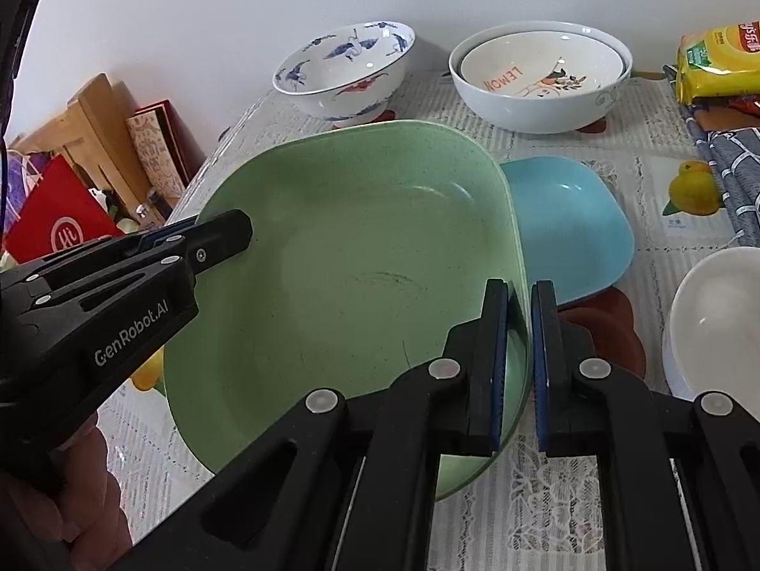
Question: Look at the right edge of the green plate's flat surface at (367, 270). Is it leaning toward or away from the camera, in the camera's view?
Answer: toward the camera

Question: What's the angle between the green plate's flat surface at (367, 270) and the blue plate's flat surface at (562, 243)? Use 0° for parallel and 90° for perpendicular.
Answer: 14°

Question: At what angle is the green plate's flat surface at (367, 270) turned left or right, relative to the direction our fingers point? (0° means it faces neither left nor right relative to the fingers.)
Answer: 8° left

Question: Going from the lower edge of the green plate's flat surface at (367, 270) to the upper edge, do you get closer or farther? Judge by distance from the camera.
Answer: farther

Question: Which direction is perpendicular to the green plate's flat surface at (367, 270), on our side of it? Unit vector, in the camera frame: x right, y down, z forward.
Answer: x=-0.41, y=-0.27, z=-0.87

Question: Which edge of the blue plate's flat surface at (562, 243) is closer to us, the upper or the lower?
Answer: the lower edge

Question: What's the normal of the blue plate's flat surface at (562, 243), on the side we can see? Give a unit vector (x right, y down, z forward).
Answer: x=-0.35, y=-0.49, z=-0.80

